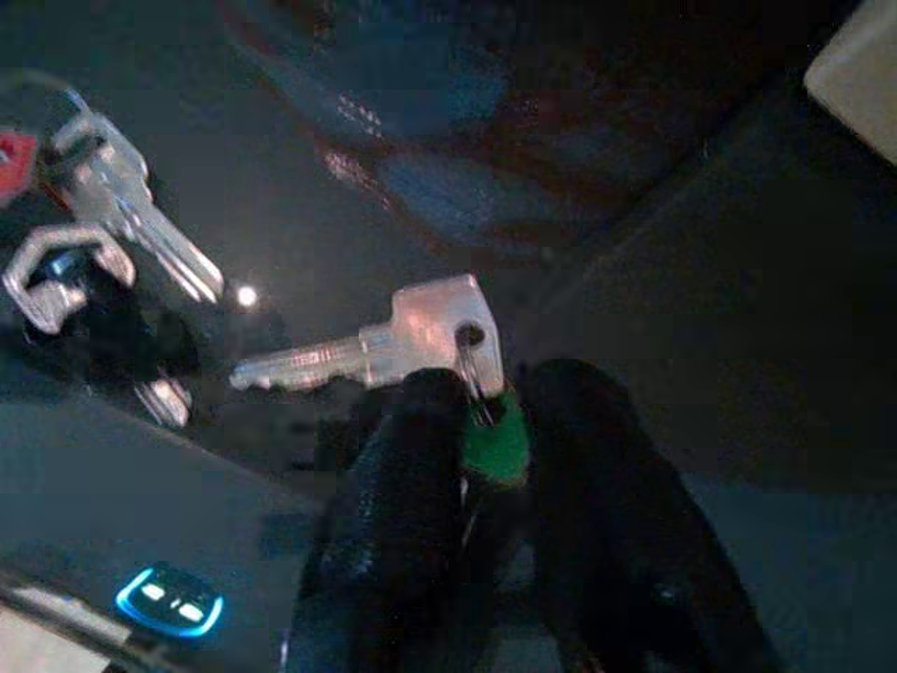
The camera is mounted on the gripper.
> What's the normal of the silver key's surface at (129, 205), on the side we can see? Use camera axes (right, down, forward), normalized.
(0.18, -0.16, -0.97)
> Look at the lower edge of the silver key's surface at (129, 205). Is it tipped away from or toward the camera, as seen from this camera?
toward
